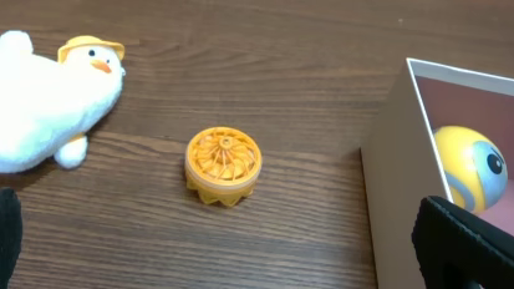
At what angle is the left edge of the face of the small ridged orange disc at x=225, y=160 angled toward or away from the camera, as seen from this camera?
Toward by 10 deg.
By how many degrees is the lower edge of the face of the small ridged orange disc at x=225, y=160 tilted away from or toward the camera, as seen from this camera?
Toward by 40 deg.
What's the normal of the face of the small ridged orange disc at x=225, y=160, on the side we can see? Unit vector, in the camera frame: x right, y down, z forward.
x=0.19, y=-0.66, z=-0.73
